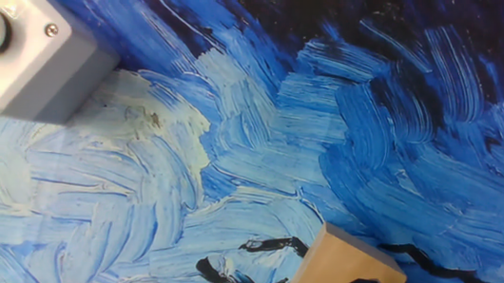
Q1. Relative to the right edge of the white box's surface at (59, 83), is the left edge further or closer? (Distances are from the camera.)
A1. Closer

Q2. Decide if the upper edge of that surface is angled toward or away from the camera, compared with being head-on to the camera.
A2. Toward

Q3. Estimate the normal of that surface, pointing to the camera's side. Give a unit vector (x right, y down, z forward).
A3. x=0.73, y=0.66, z=-0.14

